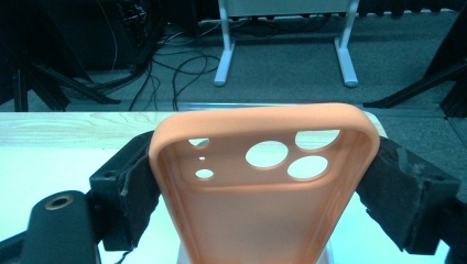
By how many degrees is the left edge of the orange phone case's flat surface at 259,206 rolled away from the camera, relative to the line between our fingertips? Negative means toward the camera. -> 0
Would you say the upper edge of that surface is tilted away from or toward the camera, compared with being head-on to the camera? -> toward the camera
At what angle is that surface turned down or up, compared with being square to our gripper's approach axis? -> down by 17 degrees
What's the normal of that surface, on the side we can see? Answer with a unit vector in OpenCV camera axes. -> (0.01, 0.58, -0.82)
